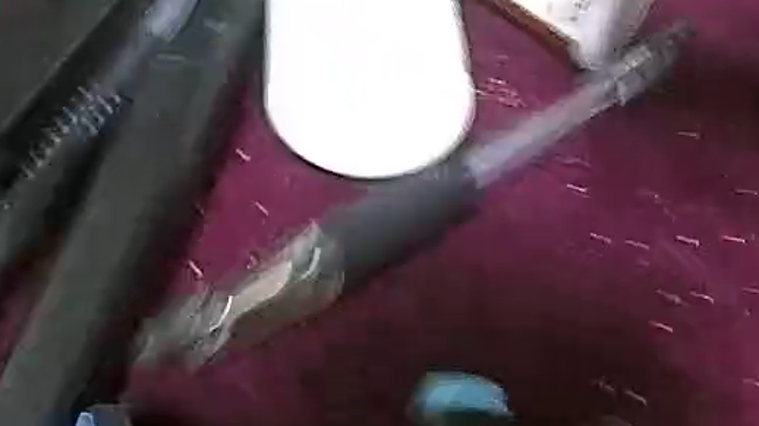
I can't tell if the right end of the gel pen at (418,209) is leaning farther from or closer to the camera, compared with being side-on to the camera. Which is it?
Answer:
Farther from the camera
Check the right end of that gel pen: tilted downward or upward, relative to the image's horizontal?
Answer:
Upward
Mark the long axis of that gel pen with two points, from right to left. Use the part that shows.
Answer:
(686,34) and (134,369)
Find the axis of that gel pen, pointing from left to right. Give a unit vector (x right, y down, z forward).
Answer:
[0.76, -0.43, 0.48]
